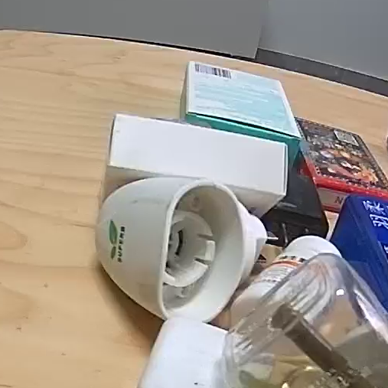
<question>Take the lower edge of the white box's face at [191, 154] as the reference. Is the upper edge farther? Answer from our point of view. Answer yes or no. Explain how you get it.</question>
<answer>Normal (right, down, forward): x=0.19, y=-0.45, z=-0.87
Result: yes</answer>
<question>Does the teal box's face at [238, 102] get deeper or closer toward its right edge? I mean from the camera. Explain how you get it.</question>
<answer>Normal (right, down, forward): x=0.20, y=-0.83, z=-0.52
Result: deeper</answer>
